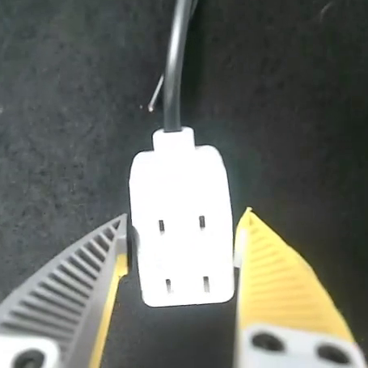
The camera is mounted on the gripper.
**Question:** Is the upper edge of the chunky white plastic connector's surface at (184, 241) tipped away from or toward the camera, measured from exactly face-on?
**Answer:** Toward the camera

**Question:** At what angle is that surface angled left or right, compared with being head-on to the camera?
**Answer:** 8 degrees right

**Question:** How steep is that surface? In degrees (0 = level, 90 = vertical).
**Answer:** 10 degrees

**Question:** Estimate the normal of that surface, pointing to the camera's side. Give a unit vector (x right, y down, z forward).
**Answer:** [0.13, 0.25, -0.96]

